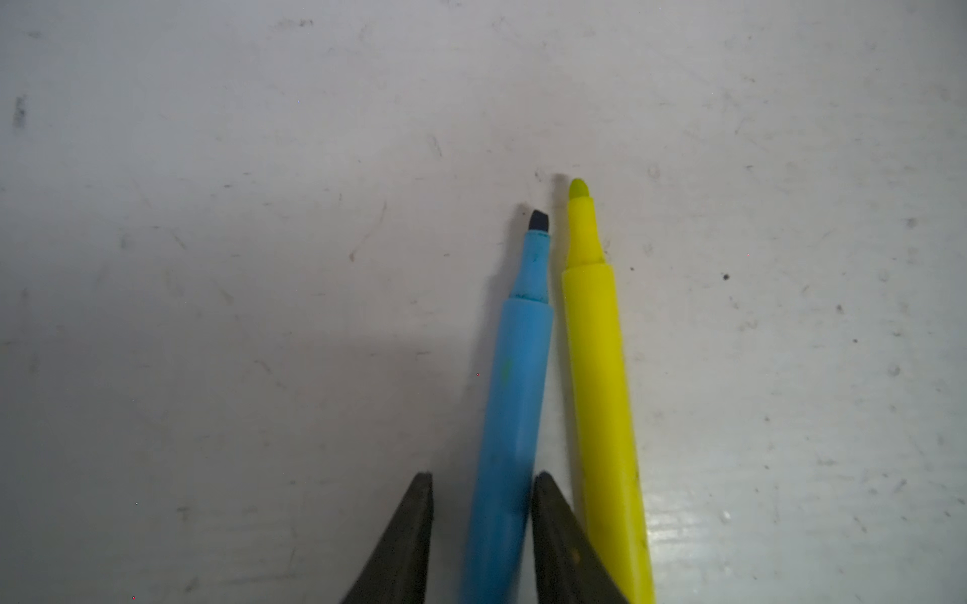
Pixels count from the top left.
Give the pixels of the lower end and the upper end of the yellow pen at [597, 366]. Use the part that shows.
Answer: [625, 602] and [575, 179]
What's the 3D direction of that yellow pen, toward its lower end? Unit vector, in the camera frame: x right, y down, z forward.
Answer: [0.09, 0.99, -0.10]
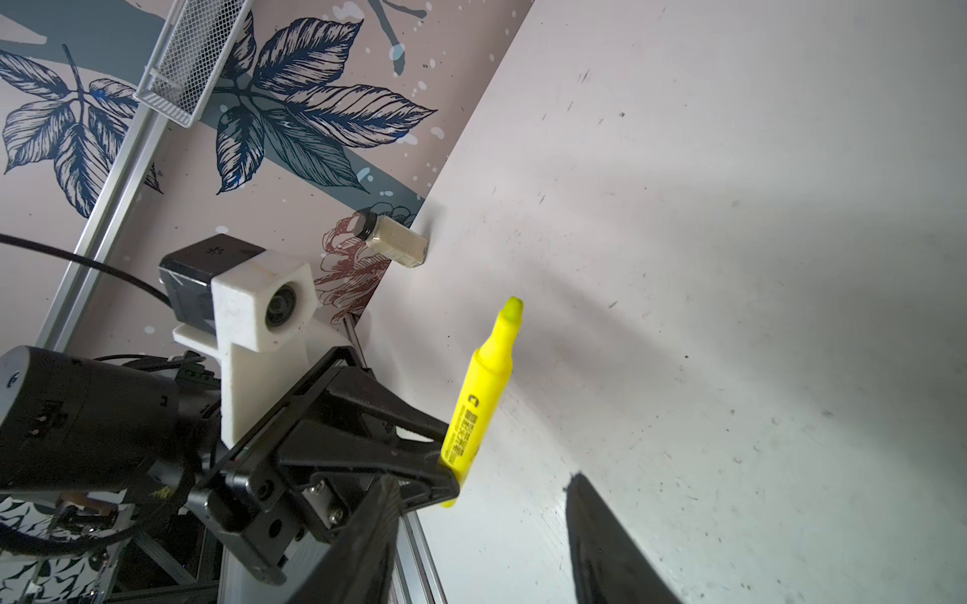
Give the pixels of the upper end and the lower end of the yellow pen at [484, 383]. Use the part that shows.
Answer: [516, 297] and [449, 479]
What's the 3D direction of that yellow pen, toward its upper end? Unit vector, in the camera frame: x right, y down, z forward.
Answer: [0.27, -0.81, -0.53]
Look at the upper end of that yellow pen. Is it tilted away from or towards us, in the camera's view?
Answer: Towards.
